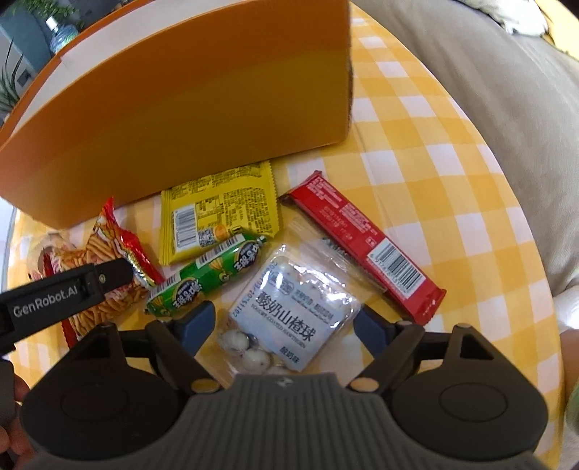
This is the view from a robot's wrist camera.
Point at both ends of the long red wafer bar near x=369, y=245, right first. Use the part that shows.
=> x=435, y=314 and x=299, y=179
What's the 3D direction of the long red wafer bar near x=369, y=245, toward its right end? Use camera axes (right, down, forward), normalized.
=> (0.65, 0.68, -0.34)
